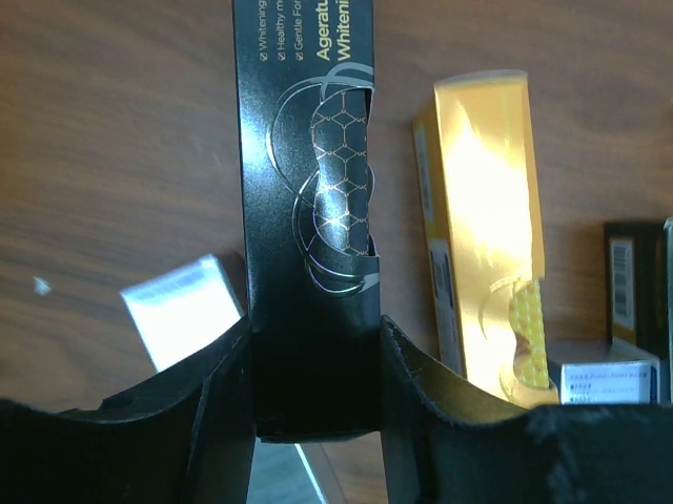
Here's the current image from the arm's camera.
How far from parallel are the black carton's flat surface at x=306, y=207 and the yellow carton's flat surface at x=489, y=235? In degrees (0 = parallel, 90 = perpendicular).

2°.

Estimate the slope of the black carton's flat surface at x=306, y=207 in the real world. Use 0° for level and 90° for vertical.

1°.

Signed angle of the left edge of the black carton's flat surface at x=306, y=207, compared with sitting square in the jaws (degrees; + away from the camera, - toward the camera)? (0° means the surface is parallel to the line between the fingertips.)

-2

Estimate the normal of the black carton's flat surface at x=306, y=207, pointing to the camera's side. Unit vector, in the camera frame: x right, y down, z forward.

(0.03, 0.07, -1.00)

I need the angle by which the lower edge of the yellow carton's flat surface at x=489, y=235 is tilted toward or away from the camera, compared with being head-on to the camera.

2° away.

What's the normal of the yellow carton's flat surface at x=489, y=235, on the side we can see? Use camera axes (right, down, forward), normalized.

(0.00, 0.07, -1.00)

